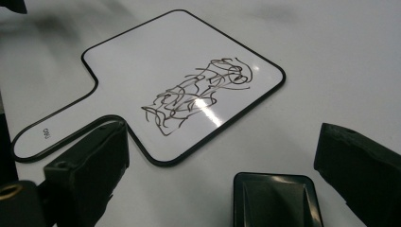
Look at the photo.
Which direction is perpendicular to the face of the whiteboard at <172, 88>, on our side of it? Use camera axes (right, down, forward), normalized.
(-0.08, -0.59, -0.80)
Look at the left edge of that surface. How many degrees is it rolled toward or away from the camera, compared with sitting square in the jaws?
5° away
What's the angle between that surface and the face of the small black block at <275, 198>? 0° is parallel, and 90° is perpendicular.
2°
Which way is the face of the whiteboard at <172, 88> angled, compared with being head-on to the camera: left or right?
Left
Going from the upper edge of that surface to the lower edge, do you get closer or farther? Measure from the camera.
Closer
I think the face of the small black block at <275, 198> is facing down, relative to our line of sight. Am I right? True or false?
False
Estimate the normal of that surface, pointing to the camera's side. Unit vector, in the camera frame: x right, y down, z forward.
(-0.06, -0.57, -0.82)
